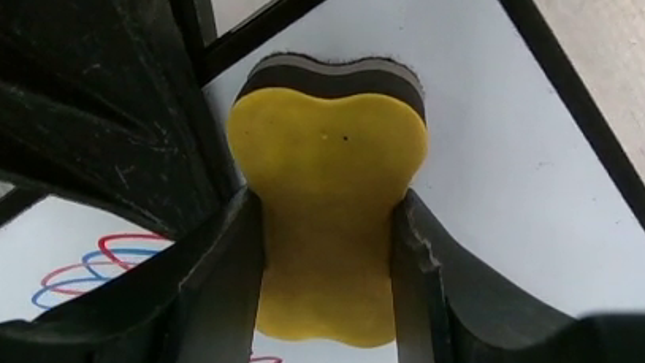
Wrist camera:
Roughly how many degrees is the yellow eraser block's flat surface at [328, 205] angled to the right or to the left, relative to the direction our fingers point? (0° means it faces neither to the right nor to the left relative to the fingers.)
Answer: to the left by 5°
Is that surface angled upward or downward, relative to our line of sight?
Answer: downward
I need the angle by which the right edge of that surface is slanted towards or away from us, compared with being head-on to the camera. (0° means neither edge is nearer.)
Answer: towards us by 9°
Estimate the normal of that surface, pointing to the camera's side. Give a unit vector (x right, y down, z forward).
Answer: (-0.13, 0.56, -0.82)
